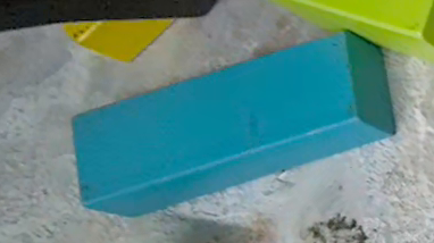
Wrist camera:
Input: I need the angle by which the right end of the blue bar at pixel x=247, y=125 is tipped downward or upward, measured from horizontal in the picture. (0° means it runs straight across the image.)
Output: up by 18°
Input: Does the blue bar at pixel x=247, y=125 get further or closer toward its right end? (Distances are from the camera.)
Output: closer
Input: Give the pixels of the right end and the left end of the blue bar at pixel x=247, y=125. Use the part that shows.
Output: x=395, y=77 and x=66, y=182
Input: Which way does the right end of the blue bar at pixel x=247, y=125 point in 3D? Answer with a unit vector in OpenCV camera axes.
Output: [0.72, -0.35, -0.61]
